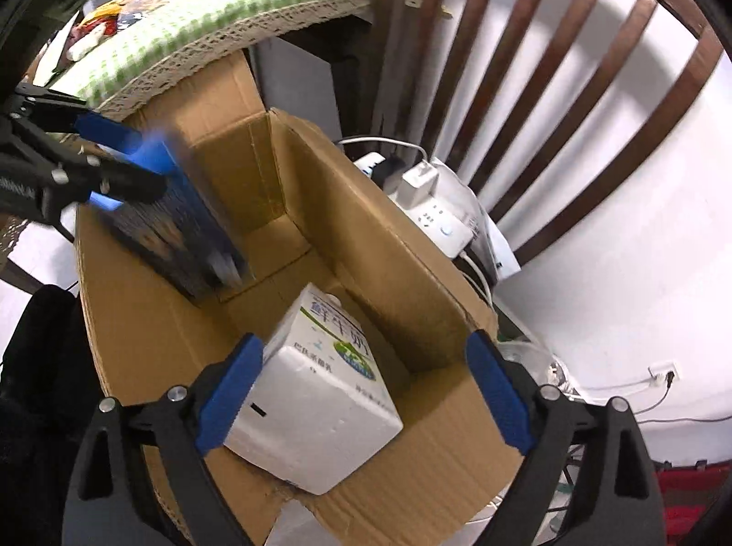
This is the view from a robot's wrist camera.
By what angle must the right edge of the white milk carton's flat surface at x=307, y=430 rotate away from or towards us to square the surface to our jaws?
turn it 5° towards us
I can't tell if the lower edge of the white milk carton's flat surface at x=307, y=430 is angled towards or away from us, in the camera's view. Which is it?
away
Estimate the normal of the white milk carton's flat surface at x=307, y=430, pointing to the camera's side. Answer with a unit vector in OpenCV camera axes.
x=0.10, y=0.10, z=-0.99
